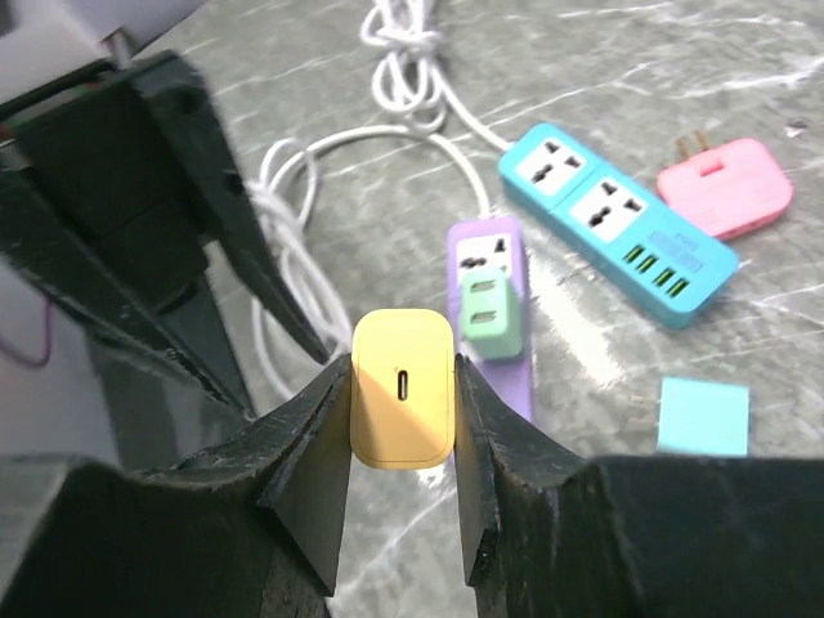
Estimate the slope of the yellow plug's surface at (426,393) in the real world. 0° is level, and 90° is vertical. 15 degrees
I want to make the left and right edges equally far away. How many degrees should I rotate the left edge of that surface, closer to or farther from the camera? turn it closer to the camera by 2 degrees
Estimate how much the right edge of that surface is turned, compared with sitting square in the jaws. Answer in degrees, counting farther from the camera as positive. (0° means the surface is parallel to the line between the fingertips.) -1
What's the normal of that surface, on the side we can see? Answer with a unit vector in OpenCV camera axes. (-0.06, -0.30, -0.95)
